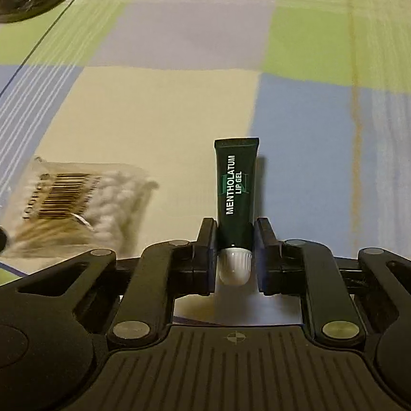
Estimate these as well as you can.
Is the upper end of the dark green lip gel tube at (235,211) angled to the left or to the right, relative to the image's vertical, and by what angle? 1° to the right
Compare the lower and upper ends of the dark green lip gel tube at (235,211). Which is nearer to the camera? the lower end
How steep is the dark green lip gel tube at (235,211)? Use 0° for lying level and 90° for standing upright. 9°
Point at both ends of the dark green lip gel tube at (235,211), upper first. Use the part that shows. (236,137) and (234,284)
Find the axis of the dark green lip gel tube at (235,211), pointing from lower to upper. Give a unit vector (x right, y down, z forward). [0.06, -0.83, 0.56]
